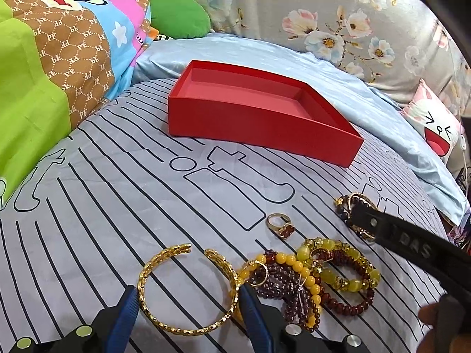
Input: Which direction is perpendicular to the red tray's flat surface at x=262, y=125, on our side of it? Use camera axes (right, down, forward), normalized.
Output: (0.03, 0.67, -0.74)
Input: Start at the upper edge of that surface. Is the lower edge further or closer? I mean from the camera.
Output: further
